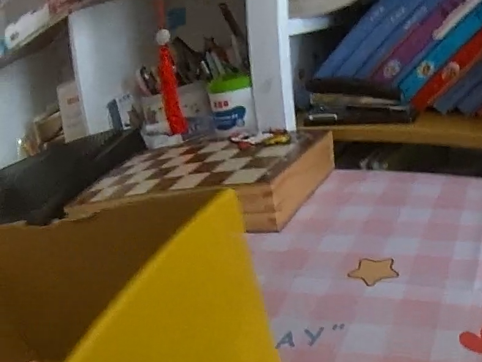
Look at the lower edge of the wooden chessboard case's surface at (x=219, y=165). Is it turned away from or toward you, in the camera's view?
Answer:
Toward.
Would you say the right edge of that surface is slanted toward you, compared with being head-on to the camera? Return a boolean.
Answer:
True
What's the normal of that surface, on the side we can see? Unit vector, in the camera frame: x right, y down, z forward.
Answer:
(-0.22, -0.91, -0.34)
